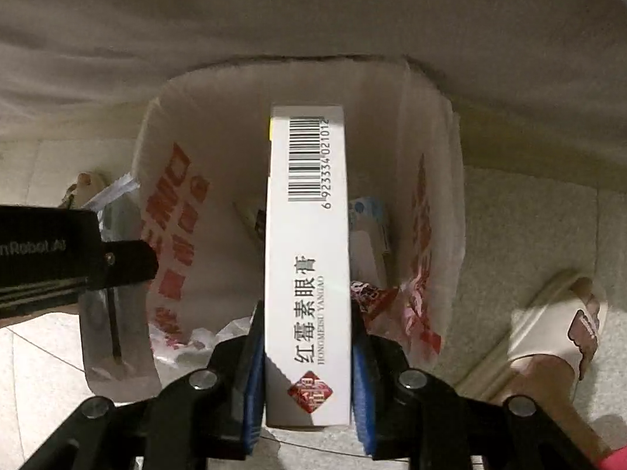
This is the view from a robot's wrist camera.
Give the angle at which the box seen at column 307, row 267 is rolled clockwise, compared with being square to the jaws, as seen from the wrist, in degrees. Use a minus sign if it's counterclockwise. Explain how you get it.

Ends: upper column 306, row 106; lower column 309, row 427
Axis, lower to upper (right, down, forward): [-0.01, -0.97, 0.24]
Fingers: [-0.01, -0.28, 0.96]
Result: -1

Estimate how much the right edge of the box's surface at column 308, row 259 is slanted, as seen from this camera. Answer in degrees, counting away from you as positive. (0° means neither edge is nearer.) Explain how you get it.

Normal (right, down, forward): [-0.01, -0.23, -0.97]
Result: -1

